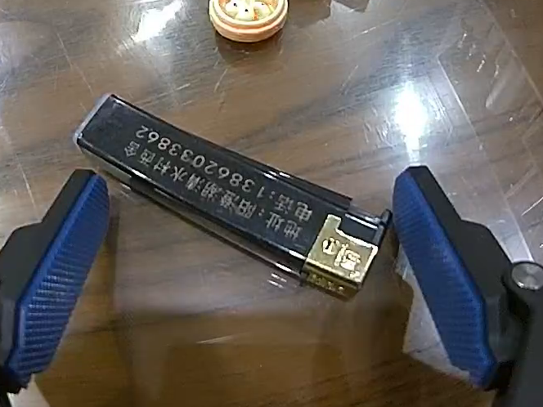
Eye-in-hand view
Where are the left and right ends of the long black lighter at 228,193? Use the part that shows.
84,115 and 376,262
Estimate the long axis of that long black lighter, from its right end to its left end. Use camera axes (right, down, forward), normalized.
(-0.89, -0.44, 0.12)
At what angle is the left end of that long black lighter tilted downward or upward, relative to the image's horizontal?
27° upward.
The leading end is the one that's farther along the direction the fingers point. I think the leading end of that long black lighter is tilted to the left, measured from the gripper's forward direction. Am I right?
Yes.
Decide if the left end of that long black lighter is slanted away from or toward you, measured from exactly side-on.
Away from me.
